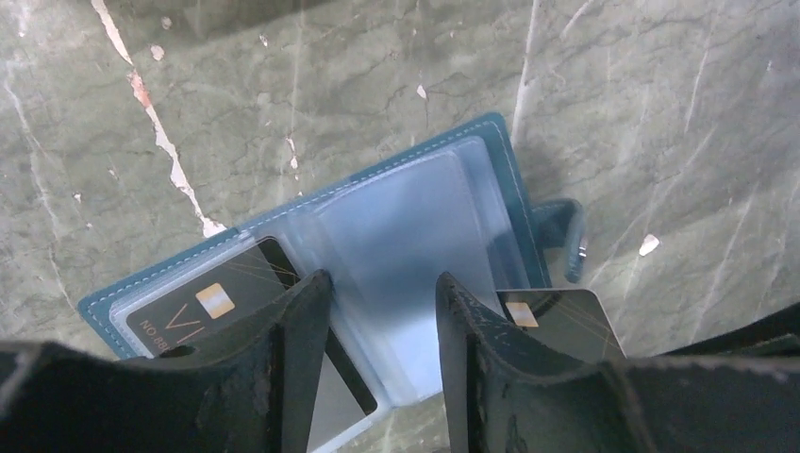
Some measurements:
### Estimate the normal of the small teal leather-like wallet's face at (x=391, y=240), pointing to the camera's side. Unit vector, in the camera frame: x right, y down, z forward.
[0.18, 0.25, -0.95]

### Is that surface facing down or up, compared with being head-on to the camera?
down

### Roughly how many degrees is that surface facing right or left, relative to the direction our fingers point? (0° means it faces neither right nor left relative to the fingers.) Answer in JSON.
{"direction": "right", "degrees": 13}

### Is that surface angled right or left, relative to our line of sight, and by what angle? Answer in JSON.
{"direction": "right", "degrees": 9}

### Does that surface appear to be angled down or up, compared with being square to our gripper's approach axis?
up

